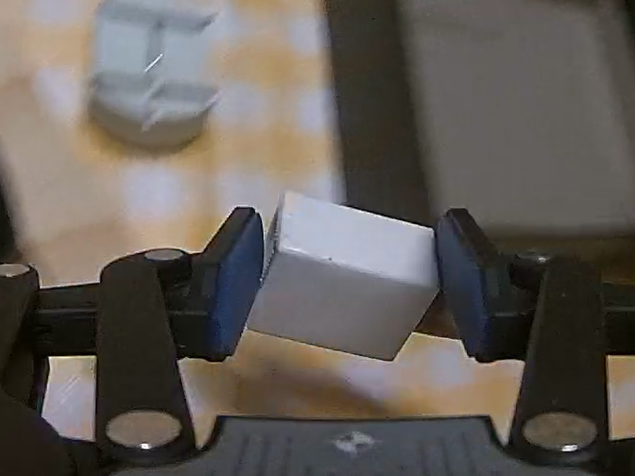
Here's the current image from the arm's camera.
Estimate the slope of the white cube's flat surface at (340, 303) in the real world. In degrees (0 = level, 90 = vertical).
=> 60 degrees
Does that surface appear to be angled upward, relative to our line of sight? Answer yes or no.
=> no
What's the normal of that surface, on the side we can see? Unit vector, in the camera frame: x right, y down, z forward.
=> (-0.11, 0.60, -0.79)
